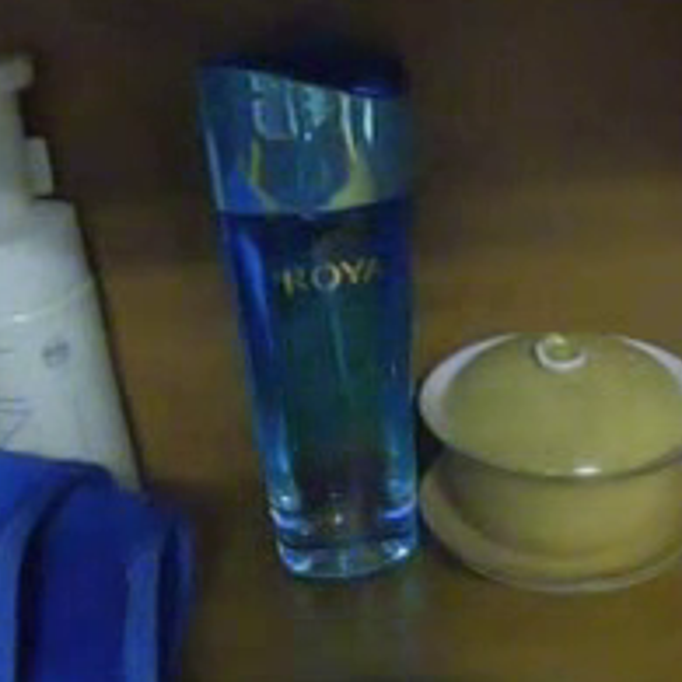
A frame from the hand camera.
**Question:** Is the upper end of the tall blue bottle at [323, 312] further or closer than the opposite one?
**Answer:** closer

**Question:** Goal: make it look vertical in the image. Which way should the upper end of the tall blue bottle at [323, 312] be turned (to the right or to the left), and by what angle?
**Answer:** turn it right by 4°

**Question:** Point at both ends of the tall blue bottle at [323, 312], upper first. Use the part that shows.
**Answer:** [307, 46] and [345, 578]

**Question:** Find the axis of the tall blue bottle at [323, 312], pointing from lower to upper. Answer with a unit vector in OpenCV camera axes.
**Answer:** [-0.05, -0.87, -0.49]

